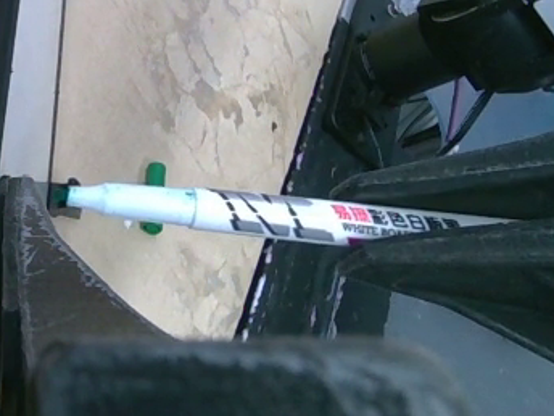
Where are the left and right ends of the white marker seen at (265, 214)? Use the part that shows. (64, 199) and (506, 233)
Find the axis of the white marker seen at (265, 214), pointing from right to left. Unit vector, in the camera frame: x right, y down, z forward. x=-0.95, y=-0.05, z=-0.32
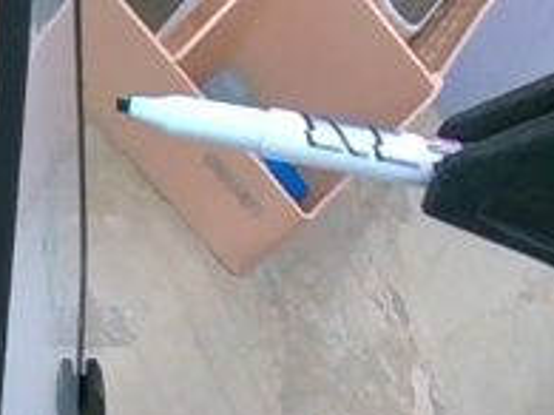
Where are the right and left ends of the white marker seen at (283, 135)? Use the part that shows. (453, 167) and (117, 104)
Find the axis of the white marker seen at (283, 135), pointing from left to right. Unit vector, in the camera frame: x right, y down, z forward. x=0.98, y=0.21, z=0.05
